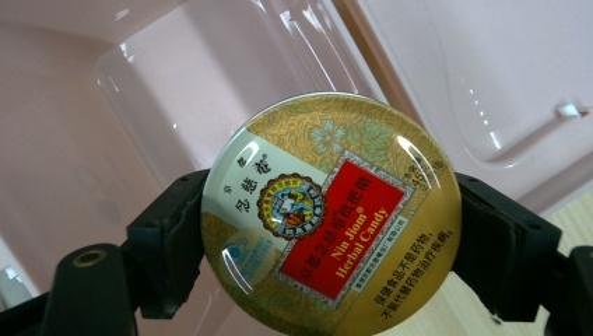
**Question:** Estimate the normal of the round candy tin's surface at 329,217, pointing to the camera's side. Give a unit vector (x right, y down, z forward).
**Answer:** (-0.05, 0.17, -0.98)

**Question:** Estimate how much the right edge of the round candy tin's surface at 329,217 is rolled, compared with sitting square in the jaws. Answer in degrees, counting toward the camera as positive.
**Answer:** 3

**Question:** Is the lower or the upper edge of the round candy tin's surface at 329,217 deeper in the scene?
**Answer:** the lower edge

